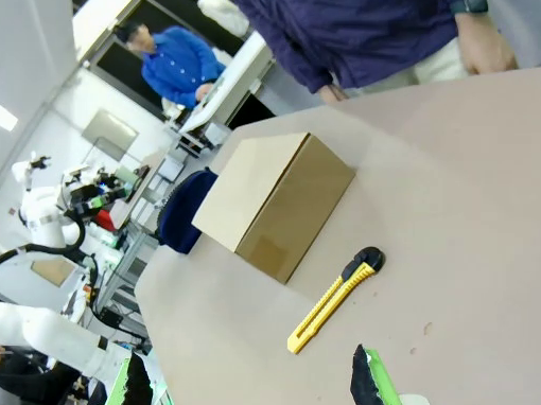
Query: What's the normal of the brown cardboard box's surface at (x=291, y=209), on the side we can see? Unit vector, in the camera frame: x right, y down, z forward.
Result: [0.33, 0.08, -0.94]
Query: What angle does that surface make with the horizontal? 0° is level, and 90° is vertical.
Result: 85 degrees
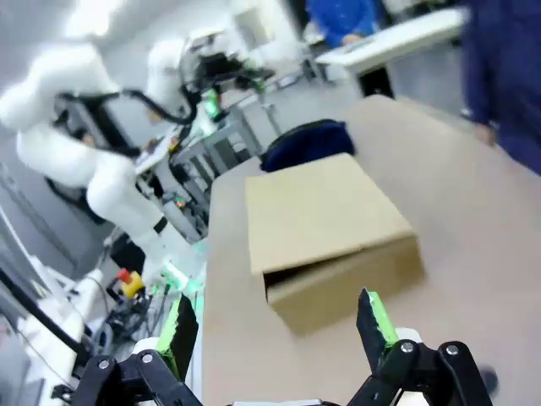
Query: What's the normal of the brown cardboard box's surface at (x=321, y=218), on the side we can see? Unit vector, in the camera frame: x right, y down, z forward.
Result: [-0.25, -0.84, -0.48]
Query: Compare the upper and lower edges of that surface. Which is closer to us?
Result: the lower edge
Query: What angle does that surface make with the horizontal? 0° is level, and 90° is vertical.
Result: 14 degrees
